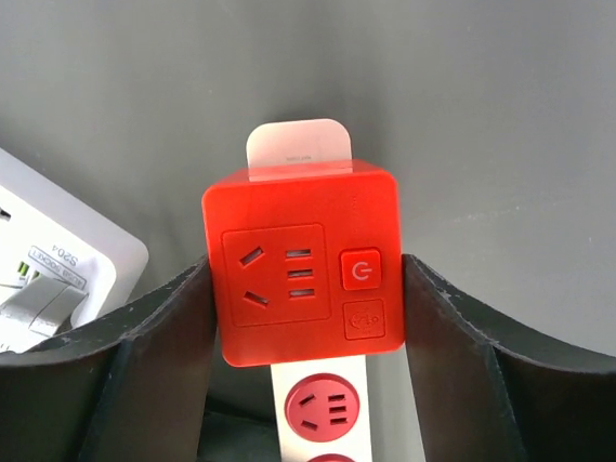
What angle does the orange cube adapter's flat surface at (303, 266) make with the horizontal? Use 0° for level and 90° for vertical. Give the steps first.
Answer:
Normal (right, down, forward): (-0.01, 0.17, -0.99)
Up: (-0.17, 0.25, -0.95)
Result: 11 deg
